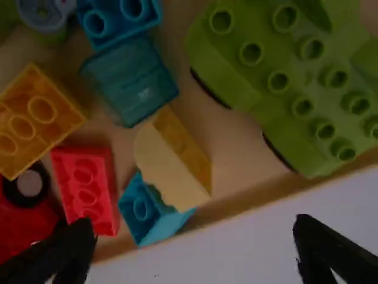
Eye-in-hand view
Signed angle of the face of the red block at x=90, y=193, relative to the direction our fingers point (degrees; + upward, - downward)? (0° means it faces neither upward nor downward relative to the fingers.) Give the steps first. Normal (right, down, forward): (-0.03, 0.44, -0.90)
Fingers: (0.02, -0.43, 0.90)
Result: 0
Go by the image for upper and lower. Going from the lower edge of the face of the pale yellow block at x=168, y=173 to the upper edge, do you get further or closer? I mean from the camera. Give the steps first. Normal (right, down, forward): (-0.07, 0.43, -0.90)
Result: closer
